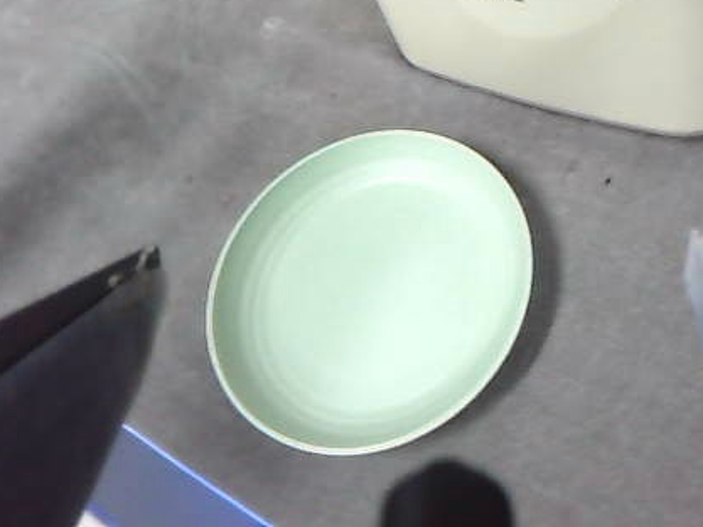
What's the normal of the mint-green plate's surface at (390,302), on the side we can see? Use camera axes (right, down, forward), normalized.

x=-0.39, y=-0.41, z=-0.83

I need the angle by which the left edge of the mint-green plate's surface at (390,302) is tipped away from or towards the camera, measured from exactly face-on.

Away by 22 degrees.

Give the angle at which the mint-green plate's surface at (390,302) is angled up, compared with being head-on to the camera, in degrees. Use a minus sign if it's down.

23

